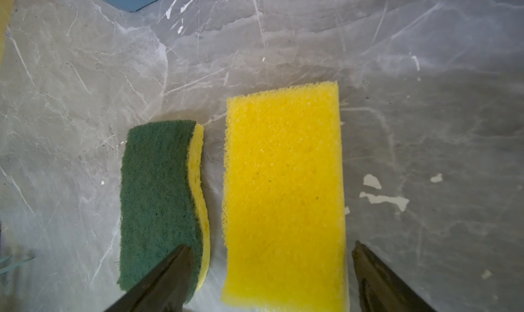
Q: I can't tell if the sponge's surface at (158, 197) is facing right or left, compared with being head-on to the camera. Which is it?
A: Left
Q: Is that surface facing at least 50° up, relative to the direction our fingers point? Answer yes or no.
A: No
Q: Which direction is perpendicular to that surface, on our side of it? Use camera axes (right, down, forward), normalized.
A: [-0.30, -0.12, -0.95]
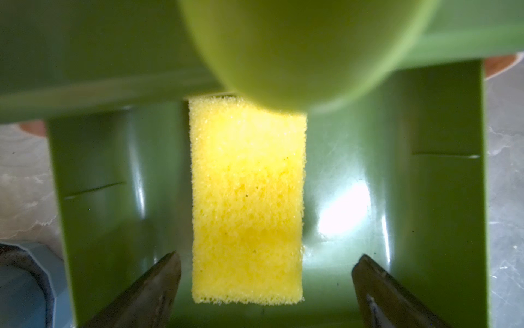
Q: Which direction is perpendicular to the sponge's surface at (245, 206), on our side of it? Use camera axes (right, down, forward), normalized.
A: [-0.05, 0.01, -1.00]
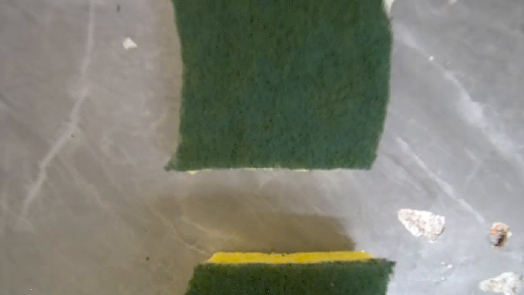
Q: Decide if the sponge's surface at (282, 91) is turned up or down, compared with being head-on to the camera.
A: Up
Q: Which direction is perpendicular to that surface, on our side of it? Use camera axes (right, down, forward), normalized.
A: [0.11, -0.18, -0.98]
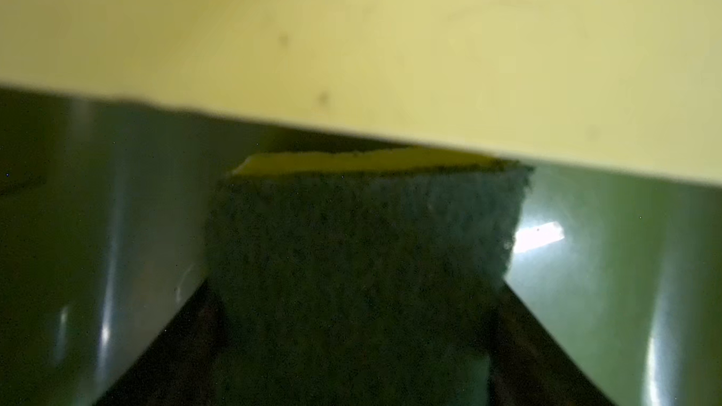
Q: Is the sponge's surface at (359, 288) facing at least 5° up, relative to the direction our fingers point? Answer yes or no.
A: Yes
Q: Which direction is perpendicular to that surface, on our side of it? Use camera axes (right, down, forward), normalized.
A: [0.06, 0.44, -0.90]
